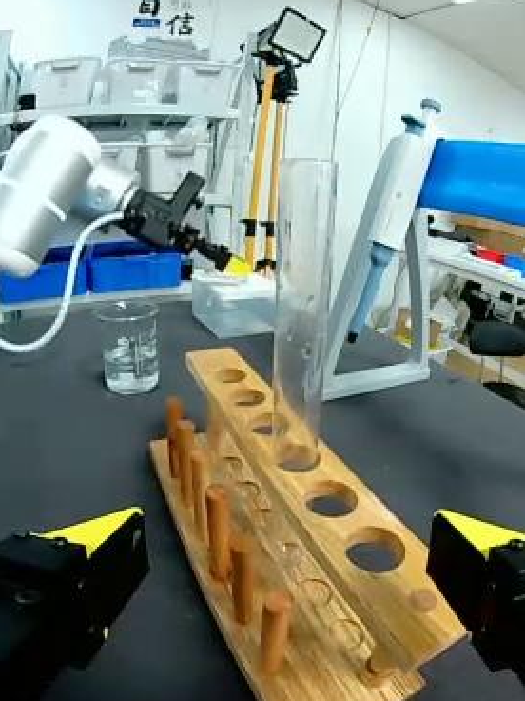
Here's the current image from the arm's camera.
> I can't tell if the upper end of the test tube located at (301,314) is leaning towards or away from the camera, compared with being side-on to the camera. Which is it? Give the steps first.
Ends: upper (305,159); lower (297,469)
Axis, lower to upper (right, down, forward): (-0.01, -0.94, -0.35)
Result: towards the camera
